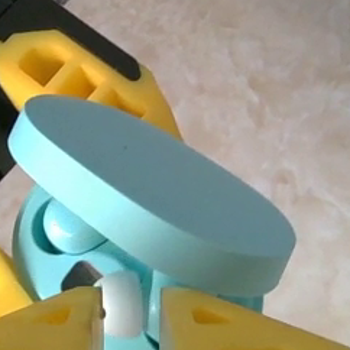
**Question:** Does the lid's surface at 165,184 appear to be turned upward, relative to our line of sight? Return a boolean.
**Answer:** True

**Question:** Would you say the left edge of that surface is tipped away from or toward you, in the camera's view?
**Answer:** Toward.

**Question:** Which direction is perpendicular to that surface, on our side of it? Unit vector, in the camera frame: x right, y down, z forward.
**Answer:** x=0.45, y=-0.80, z=-0.41

